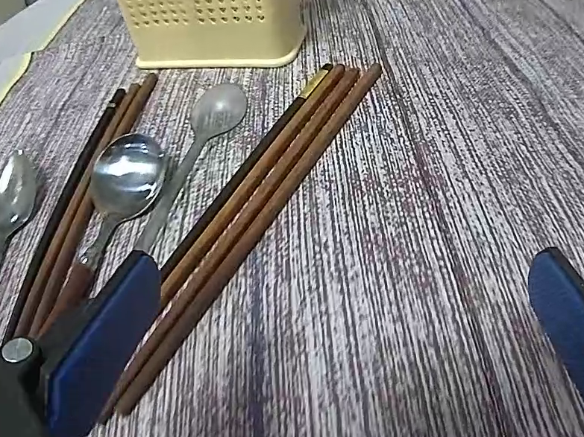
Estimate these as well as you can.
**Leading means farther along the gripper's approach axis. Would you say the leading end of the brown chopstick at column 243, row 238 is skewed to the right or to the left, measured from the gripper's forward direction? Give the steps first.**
Ends: upper column 374, row 62; lower column 116, row 411
Axis, lower to upper (right, down, forward): x=0.49, y=-0.71, z=0.51
Fingers: x=0.10, y=-0.45, z=0.89
Result: Right.

